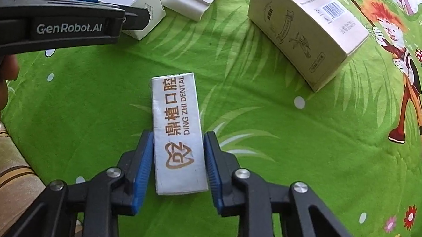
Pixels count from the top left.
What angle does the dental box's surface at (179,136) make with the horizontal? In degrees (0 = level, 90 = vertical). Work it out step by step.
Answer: Normal (right, down, forward): [0.05, -0.30, -0.95]
Up: [0.02, -0.31, -0.95]
Result: 1°
